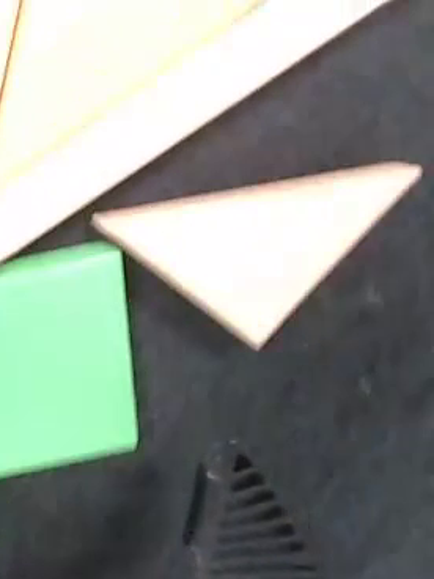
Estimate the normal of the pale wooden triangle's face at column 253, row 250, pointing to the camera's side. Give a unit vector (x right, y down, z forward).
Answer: x=0.38, y=0.25, z=-0.89
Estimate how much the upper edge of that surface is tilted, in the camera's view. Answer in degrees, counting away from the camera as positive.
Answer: -13
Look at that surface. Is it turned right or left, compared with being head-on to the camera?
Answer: Right
